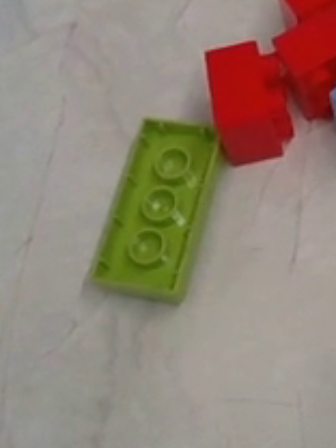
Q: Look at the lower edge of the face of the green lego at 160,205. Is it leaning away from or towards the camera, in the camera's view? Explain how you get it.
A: Normal (right, down, forward): (-0.25, -0.38, -0.89)
Result: Towards
